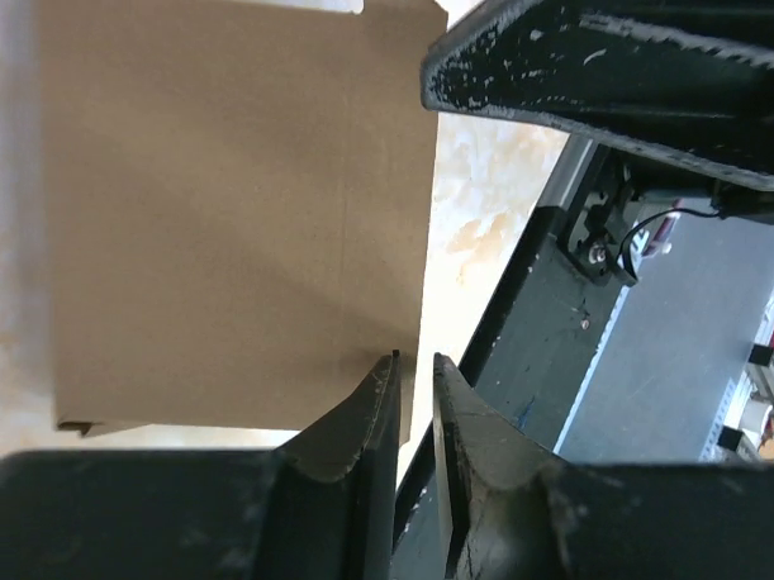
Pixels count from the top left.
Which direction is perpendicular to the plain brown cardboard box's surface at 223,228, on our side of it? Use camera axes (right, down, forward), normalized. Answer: x=0.04, y=0.18, z=-0.98
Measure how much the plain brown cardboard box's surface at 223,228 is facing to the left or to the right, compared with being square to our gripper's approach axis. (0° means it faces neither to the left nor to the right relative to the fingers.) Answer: 8 degrees right
